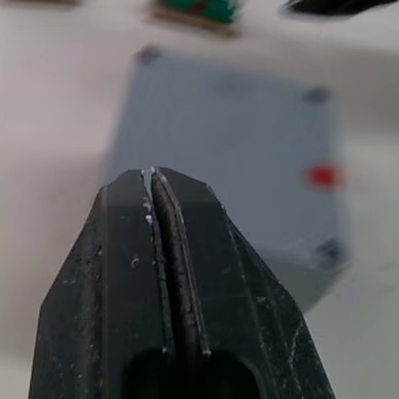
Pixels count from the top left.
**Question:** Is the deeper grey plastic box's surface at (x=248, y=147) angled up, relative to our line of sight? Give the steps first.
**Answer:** Normal (right, down, forward): x=0.26, y=-0.58, z=-0.77
Result: Yes.

